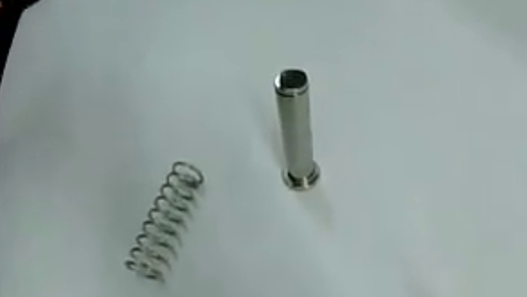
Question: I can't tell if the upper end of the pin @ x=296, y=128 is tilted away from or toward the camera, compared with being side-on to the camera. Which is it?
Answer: toward

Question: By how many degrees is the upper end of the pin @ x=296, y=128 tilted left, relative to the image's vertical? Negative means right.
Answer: 6

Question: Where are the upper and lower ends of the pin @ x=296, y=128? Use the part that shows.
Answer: x=290, y=68 and x=303, y=188

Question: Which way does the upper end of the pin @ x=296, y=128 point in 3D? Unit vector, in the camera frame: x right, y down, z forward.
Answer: x=-0.15, y=-0.62, z=-0.77

